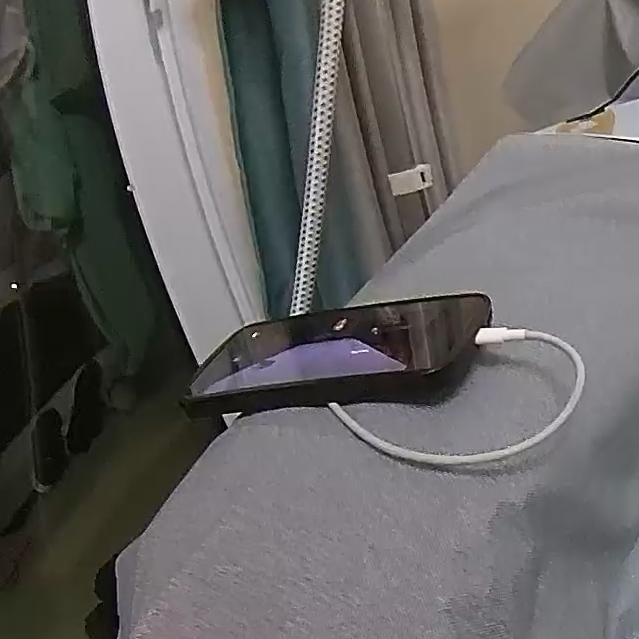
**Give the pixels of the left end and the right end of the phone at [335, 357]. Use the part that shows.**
[180, 386] and [493, 338]

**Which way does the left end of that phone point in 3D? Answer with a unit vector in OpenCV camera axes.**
(-0.88, 0.11, 0.47)

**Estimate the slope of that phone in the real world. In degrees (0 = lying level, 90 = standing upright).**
4°.

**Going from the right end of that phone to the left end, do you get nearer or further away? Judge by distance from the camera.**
Further away.

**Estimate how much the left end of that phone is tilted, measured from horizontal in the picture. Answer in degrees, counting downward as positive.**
9

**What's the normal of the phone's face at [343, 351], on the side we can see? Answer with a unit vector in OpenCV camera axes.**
(-0.31, -0.87, -0.37)

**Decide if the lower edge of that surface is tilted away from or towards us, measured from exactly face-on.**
Towards.

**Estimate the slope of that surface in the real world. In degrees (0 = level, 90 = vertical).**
4°.

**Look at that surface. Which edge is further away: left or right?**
Left.

